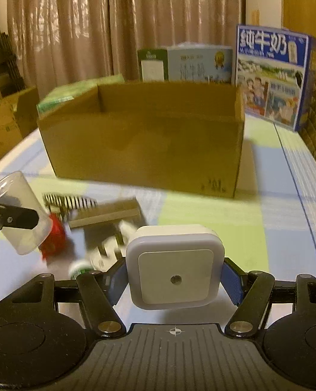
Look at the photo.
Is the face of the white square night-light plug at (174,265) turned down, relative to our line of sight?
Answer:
yes
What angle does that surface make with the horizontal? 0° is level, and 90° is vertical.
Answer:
67 degrees
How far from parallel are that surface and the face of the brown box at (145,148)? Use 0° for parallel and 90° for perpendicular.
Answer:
33 degrees
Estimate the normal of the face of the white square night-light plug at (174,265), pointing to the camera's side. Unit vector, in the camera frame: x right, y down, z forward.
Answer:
[0.04, 0.27, -0.96]
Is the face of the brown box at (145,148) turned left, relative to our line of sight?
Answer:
yes
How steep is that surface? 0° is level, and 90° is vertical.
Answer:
87 degrees
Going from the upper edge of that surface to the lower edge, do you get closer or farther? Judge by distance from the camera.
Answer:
farther
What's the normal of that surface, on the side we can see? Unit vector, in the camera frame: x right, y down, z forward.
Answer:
[-0.28, 0.66, -0.70]
